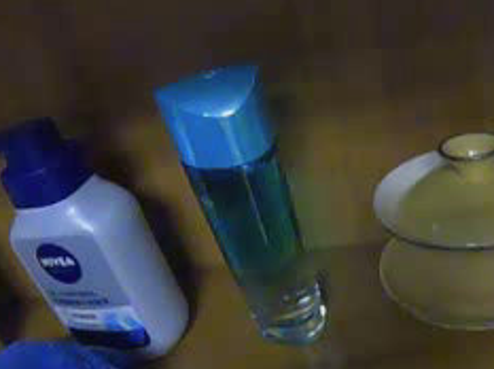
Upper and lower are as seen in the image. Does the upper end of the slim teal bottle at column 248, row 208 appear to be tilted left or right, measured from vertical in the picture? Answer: left
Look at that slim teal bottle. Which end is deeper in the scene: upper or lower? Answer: the lower end
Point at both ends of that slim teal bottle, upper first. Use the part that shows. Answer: column 200, row 74 and column 303, row 342
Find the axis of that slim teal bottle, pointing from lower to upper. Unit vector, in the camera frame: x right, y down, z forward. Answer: (-0.28, -0.79, -0.55)
